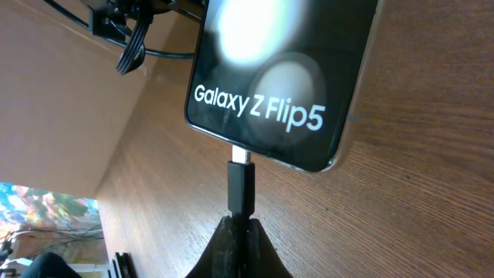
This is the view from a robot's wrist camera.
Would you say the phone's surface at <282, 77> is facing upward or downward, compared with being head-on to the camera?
Up
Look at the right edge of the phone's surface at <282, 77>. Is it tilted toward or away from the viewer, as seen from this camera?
Toward
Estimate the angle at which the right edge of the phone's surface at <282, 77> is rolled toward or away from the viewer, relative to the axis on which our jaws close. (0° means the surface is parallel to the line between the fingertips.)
38° toward
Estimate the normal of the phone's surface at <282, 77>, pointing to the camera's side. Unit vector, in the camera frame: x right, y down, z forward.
(-0.62, -0.07, -0.78)
